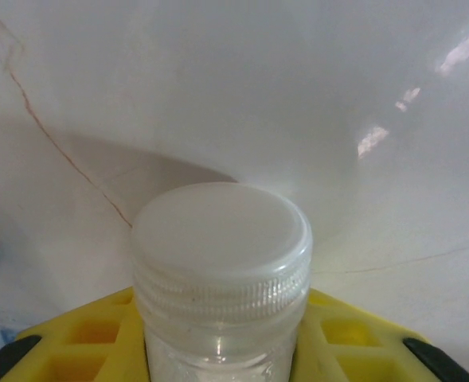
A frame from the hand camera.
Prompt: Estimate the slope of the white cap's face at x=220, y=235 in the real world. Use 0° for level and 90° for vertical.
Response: 89 deg

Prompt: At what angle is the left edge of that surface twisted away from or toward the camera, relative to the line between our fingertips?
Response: 0 deg

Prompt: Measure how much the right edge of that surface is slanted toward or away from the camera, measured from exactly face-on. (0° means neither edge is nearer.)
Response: 0 deg

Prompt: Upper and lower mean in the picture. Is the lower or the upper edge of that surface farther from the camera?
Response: The upper edge

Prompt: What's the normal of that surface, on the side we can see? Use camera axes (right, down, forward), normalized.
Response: [0.03, -0.82, -0.57]

